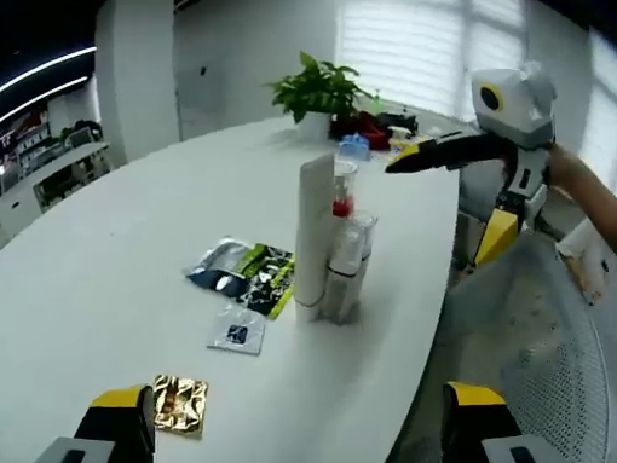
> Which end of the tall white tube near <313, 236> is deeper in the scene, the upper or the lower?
Lower
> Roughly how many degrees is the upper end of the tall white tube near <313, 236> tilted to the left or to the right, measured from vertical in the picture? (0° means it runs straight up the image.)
Right by 4°
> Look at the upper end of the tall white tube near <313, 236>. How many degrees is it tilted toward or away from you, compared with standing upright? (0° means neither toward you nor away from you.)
Away by 3°
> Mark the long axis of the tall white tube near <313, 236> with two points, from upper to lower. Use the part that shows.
<319, 153> and <306, 320>
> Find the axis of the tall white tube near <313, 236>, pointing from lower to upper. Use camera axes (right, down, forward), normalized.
x=0.05, y=-0.85, z=-0.52
